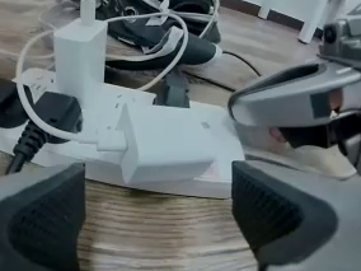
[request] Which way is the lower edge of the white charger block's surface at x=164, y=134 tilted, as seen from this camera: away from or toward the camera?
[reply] toward
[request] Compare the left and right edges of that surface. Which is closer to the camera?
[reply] left
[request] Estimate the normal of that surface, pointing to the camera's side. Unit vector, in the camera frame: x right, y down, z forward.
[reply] [0.40, -0.56, -0.72]
